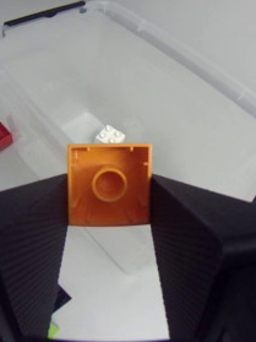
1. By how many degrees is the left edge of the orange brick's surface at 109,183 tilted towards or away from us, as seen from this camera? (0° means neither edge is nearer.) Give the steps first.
Normal (right, down, forward): (0.09, 0.06, -0.99)
Result: towards by 2 deg
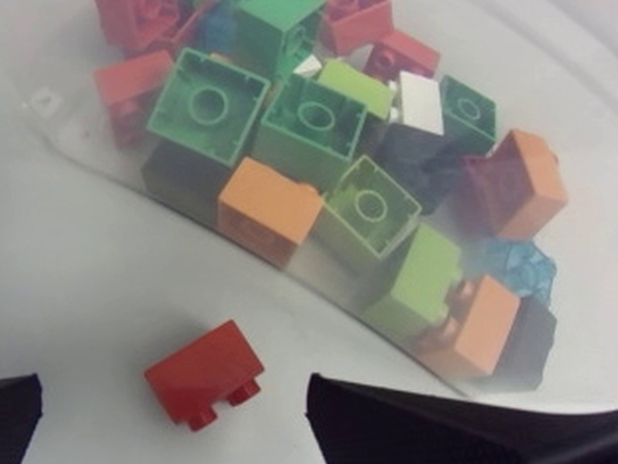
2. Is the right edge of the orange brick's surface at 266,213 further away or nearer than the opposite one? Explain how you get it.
Normal (right, down, forward): (-0.45, 0.81, -0.38)
Result: nearer
